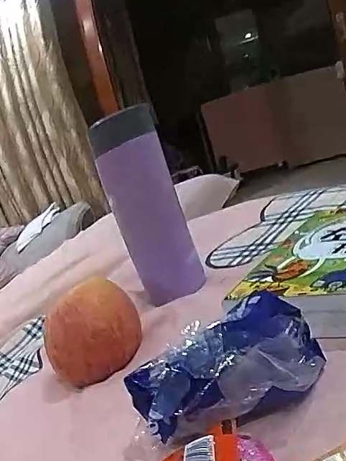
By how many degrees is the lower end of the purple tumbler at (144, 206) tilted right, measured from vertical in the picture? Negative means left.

20

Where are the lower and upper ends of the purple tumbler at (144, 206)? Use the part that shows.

(182, 298) and (113, 113)

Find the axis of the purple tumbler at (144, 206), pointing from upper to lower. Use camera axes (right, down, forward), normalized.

x=0.39, y=0.91, z=0.16

